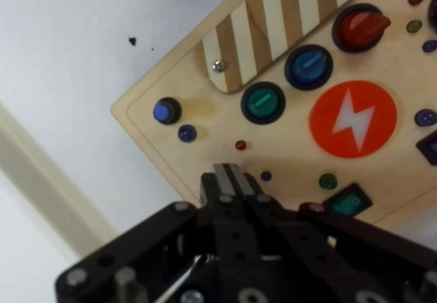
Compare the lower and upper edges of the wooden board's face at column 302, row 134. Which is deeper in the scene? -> The lower edge
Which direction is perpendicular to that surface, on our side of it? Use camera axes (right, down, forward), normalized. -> [-0.05, 0.22, -0.97]
